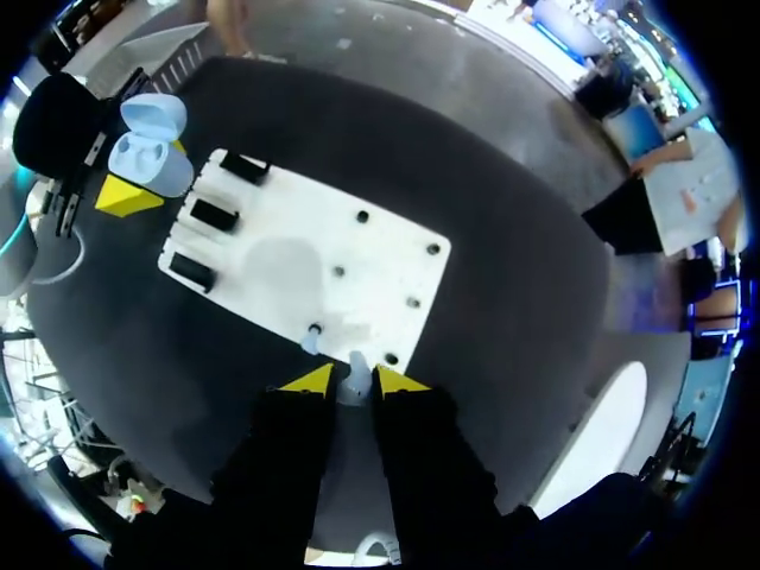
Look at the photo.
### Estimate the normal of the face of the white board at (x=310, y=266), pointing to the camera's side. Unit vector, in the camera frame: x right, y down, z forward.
(0.18, -0.04, -0.98)

